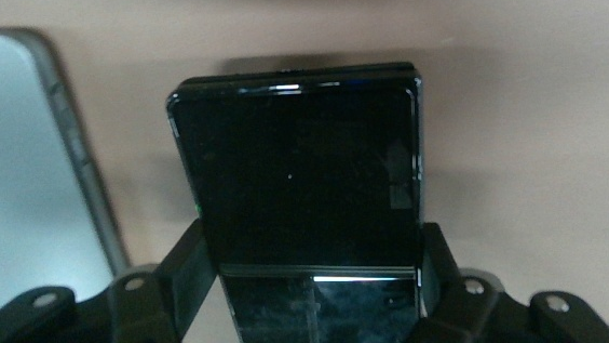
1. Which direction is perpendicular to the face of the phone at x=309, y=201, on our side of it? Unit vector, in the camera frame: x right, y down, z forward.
x=-0.15, y=0.54, z=-0.83
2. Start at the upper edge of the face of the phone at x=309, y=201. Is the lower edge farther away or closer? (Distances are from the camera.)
farther away
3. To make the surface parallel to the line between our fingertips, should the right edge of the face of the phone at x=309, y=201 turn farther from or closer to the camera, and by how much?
turn it farther from the camera by 4 deg
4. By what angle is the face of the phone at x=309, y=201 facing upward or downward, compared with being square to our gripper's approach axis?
down by 15 deg
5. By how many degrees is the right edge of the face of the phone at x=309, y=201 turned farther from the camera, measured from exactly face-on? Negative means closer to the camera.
-10
